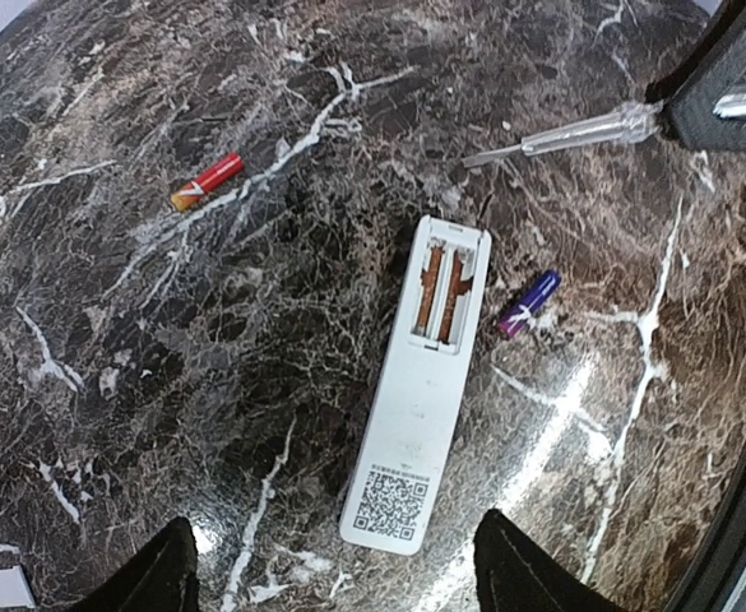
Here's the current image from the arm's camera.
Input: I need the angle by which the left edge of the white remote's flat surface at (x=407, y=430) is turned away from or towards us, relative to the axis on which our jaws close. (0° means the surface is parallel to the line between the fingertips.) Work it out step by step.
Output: Normal (right, down, forward): [0.06, -0.25, -0.97]
Line between the fingertips: [1.00, -0.02, 0.09]
Result: 1° away.
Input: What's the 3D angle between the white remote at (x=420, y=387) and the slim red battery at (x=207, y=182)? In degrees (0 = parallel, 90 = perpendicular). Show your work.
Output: Ends: lower (x=376, y=549); upper (x=453, y=221)
Axis, upper to lower (right, down, forward): [-0.23, 0.93, -0.27]
Other ends: right (x=240, y=159); left (x=174, y=206)
Other axis, left to right: [0.78, -0.60, 0.19]
Result: 38°.
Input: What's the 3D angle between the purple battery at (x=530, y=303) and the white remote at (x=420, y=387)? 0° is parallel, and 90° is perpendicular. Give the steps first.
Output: Ends: upper (x=557, y=273); lower (x=503, y=332)
Axis, lower to upper (right, down, forward): [0.74, -0.64, 0.23]
Other ends: upper (x=453, y=221); lower (x=376, y=549)
Other axis, lower to upper: [0.23, -0.93, 0.27]
Result: 34°.
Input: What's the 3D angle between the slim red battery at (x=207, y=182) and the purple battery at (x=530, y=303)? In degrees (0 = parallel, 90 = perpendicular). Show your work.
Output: Ends: right (x=240, y=159); left (x=174, y=206)
Axis, left to right (right, down, forward): [0.78, -0.60, 0.19]
Other ends: upper (x=557, y=273); lower (x=503, y=332)
Other axis, lower to upper: [0.74, -0.64, 0.23]
Result: 4°.
